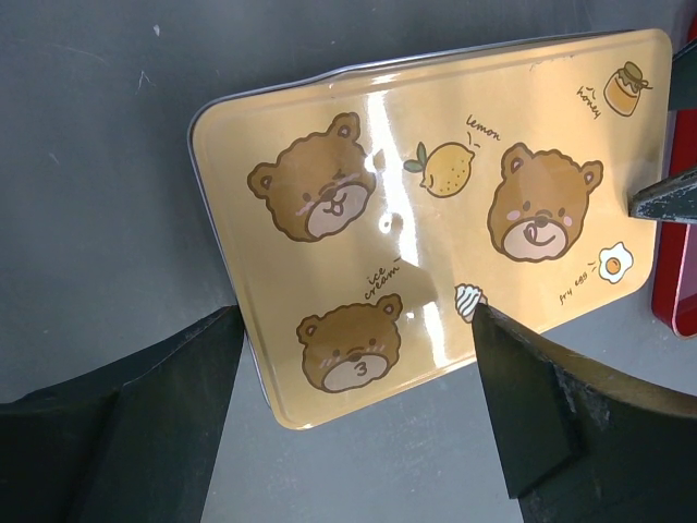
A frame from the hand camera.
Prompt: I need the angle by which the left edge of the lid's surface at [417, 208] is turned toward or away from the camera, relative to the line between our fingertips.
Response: 20° toward the camera

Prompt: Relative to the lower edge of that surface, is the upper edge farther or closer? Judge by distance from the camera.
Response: closer

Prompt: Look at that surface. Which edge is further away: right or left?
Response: the right edge

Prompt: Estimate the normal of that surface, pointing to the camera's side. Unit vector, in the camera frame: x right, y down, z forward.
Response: (0.31, 0.29, -0.91)

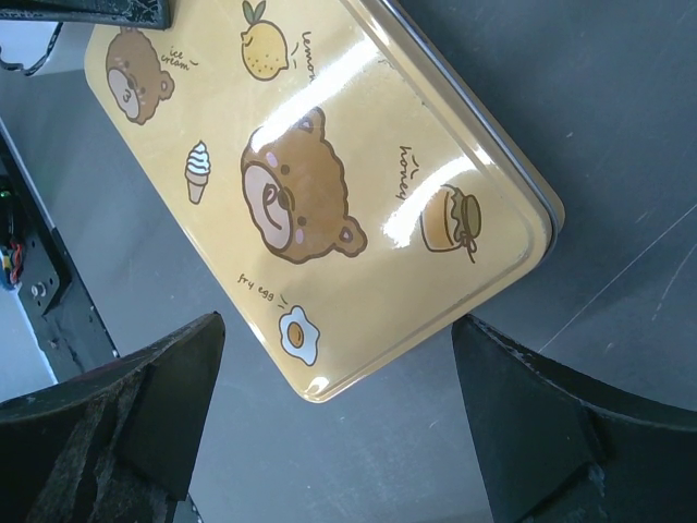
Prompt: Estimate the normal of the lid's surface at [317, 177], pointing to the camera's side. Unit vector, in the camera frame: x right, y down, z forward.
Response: (-0.50, 0.21, -0.84)

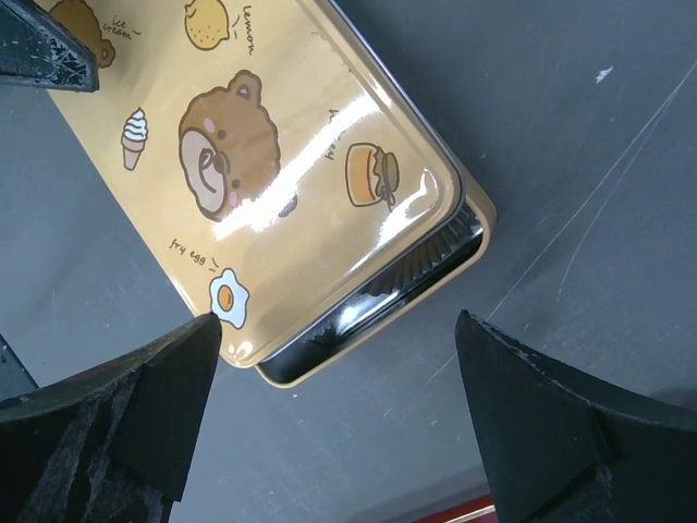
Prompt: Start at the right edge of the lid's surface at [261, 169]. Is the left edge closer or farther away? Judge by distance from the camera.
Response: farther away

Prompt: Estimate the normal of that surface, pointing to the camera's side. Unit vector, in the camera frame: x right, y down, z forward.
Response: (-0.35, 0.13, -0.93)

